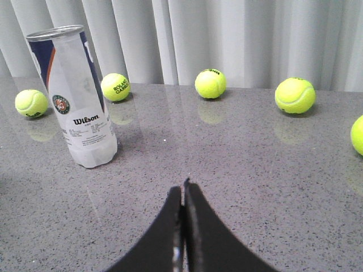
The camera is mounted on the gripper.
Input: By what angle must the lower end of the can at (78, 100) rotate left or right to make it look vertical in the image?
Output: Turn it 18 deg left
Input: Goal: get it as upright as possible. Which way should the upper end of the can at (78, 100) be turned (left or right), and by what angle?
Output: 0 deg
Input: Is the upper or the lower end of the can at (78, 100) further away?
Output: The lower end
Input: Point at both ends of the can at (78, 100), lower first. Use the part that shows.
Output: (99, 165) and (55, 27)
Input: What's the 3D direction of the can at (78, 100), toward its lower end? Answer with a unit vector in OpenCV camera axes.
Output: (0.08, 0.82, 0.57)
